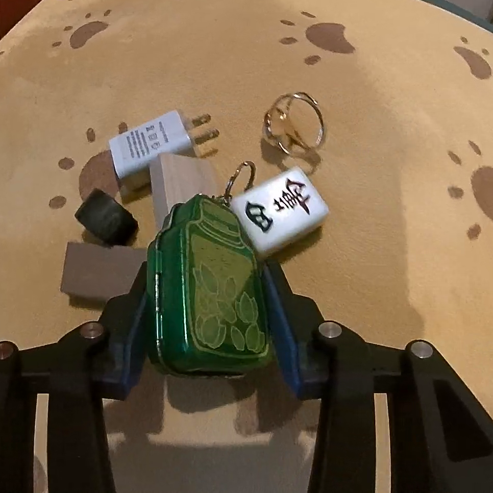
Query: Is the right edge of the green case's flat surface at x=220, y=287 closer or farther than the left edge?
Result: farther
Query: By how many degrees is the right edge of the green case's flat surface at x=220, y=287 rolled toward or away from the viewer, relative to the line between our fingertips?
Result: 34° away from the viewer
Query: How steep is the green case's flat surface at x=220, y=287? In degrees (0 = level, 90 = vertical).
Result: 43°
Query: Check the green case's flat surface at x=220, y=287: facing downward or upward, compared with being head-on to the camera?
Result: upward
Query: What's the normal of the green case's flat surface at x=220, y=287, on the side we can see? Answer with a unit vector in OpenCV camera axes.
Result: x=0.63, y=-0.42, z=-0.65
